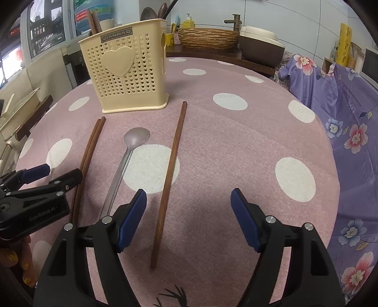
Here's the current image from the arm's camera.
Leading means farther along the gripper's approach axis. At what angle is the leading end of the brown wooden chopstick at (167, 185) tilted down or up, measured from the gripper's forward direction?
up by 35 degrees
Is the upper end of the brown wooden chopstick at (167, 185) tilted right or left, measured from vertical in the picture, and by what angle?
right by 11 degrees
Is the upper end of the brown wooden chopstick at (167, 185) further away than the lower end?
yes
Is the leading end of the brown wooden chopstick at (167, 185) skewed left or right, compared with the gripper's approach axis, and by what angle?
right by 7 degrees
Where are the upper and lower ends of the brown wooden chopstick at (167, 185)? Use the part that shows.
(185, 101) and (153, 268)
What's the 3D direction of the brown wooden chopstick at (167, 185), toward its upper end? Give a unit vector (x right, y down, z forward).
(0.10, -0.77, 0.64)
